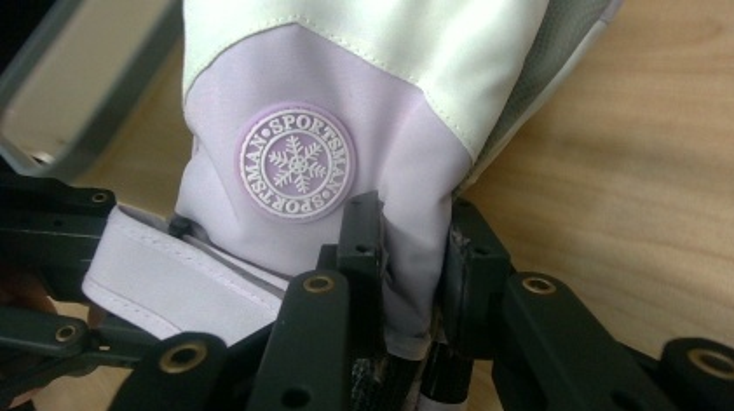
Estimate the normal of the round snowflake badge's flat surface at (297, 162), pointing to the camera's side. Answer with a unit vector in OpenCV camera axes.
[-0.04, 0.21, -0.98]
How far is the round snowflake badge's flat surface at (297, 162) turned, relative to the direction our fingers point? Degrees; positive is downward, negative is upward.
-6
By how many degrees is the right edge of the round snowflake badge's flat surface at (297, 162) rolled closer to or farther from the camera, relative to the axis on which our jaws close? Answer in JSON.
{"direction": "closer", "degrees": 2}
